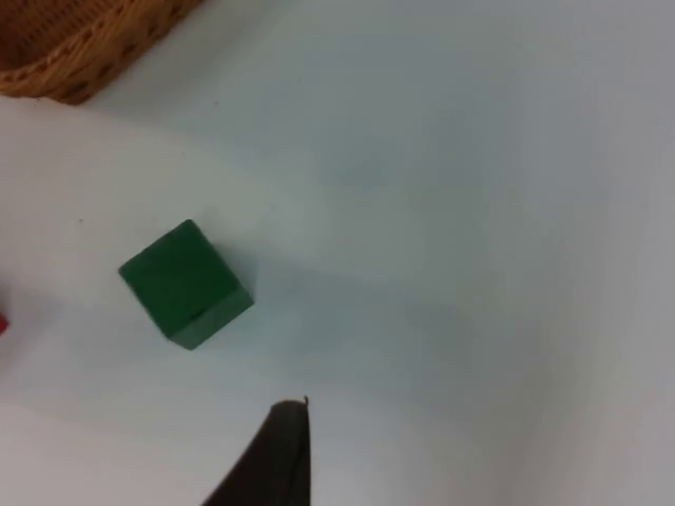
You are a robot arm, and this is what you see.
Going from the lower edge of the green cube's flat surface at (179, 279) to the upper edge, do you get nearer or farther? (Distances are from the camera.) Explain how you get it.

Normal (right, down, forward): (-0.02, -0.28, -0.96)
Result: Farther

